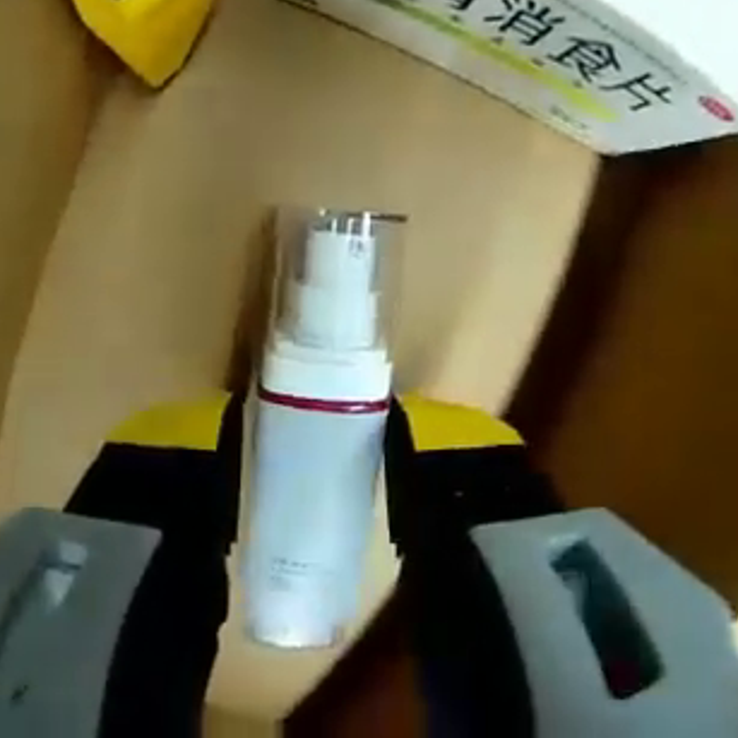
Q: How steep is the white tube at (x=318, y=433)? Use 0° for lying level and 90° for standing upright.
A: 5°
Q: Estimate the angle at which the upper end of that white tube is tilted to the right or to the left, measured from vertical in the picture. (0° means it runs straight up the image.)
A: 5° right
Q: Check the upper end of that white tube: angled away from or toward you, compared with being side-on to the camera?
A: Toward
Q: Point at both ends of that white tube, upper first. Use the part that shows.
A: (x=334, y=211) and (x=296, y=649)
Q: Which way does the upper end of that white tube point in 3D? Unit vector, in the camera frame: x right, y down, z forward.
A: x=0.07, y=-0.97, z=-0.22
